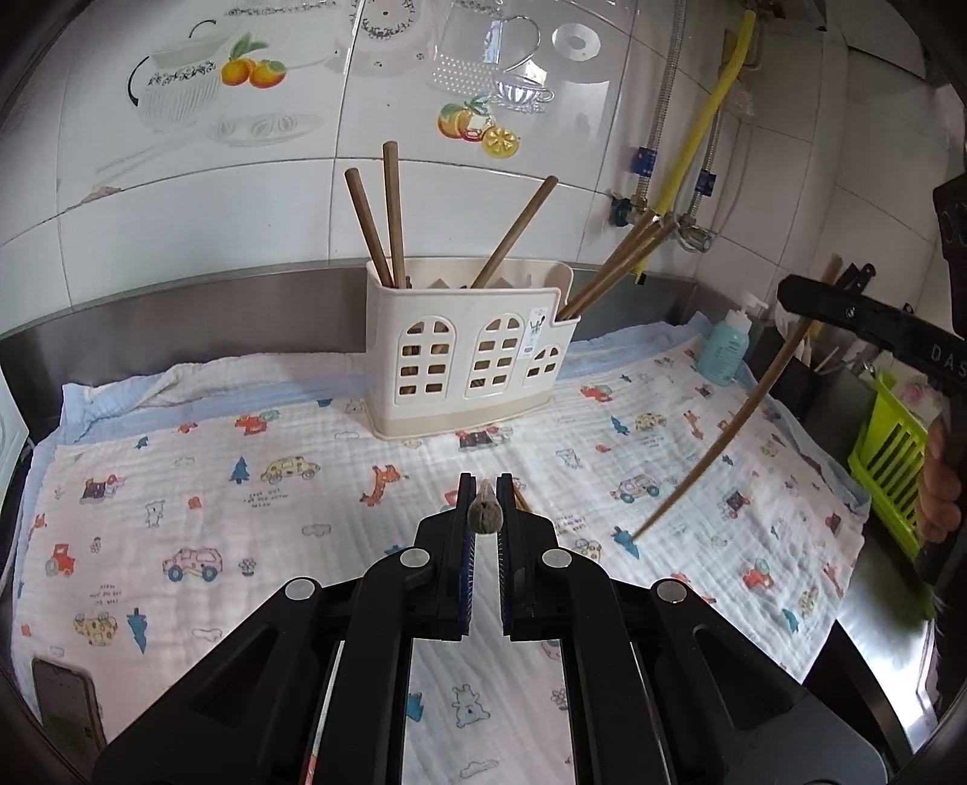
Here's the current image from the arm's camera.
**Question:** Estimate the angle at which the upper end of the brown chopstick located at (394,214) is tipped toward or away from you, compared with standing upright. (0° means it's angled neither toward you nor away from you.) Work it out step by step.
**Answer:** Ends: upper (390,140); lower (400,288)
Axis, lower to upper (right, down, forward): x=0.05, y=-0.64, z=-0.76
Up: x=0.18, y=-0.78, z=-0.59
Result: toward by 11 degrees

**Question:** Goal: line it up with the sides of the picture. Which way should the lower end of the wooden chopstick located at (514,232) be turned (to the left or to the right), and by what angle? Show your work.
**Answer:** Ends: lower (474,290); upper (555,176)
Result: turn it right by 35 degrees

